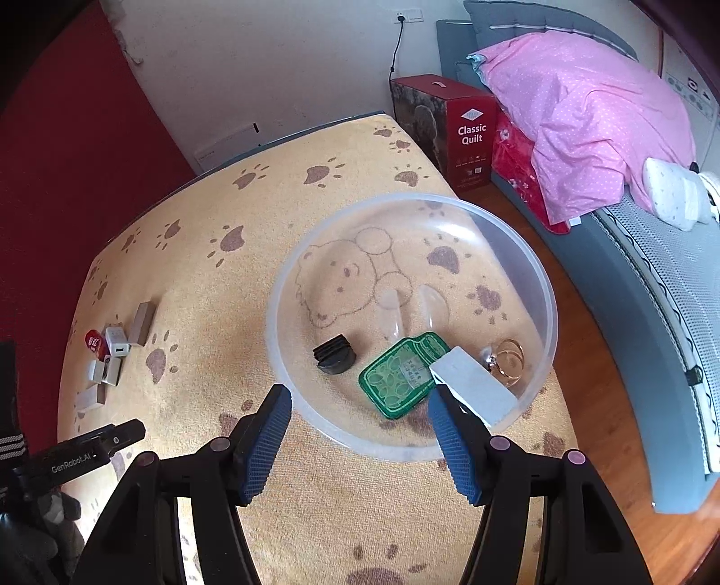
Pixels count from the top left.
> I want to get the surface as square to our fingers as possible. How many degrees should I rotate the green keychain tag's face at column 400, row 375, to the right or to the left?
turn it to the right by 15 degrees
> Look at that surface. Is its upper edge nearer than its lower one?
no
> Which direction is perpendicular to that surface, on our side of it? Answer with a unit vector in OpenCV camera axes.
x=-0.20, y=-0.49, z=-0.85
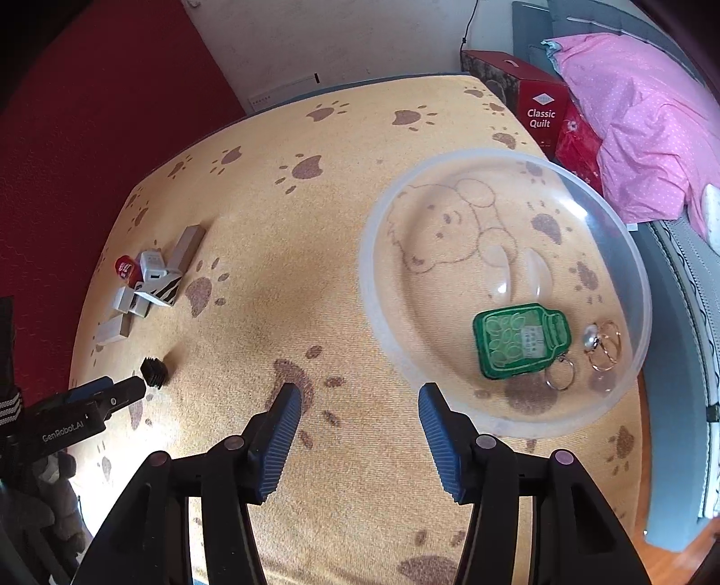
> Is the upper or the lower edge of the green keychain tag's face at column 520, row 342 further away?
the upper edge
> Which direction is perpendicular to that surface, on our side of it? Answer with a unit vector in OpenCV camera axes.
x=-0.24, y=-0.39, z=-0.89
